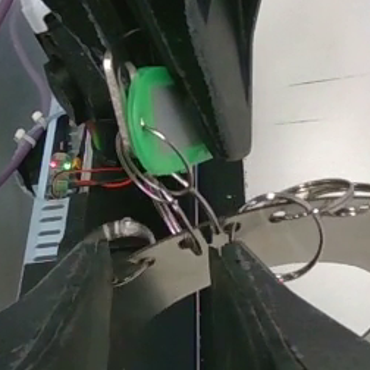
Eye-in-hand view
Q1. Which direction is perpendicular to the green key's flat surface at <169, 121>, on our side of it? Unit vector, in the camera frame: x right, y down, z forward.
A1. x=0.84, y=0.04, z=-0.54

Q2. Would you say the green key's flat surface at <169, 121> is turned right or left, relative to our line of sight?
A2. Right.

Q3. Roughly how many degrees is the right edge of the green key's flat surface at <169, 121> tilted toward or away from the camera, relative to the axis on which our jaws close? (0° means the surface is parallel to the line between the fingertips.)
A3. 56 degrees away.

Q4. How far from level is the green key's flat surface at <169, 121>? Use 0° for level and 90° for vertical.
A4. 76 degrees.

